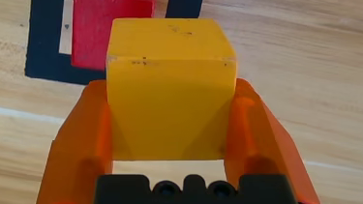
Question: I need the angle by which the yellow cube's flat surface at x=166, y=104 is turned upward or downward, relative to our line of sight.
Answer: 30 degrees downward

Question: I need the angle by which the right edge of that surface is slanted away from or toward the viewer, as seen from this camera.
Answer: 4 degrees away from the viewer

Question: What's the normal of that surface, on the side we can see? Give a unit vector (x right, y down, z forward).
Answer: [0.09, 0.49, -0.87]

